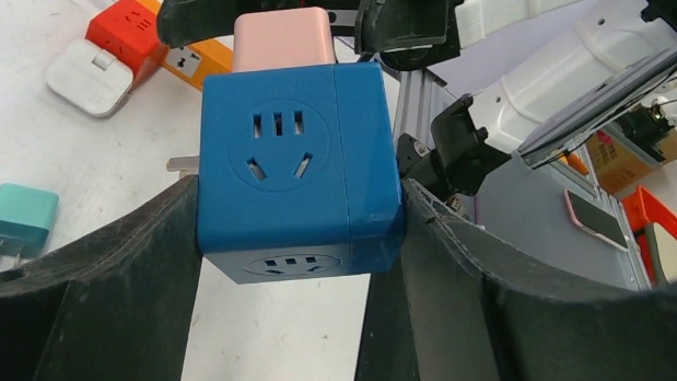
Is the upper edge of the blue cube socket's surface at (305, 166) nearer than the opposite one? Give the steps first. Normal (right, down, forward): x=-0.03, y=-0.31, z=-0.95
Result: No.
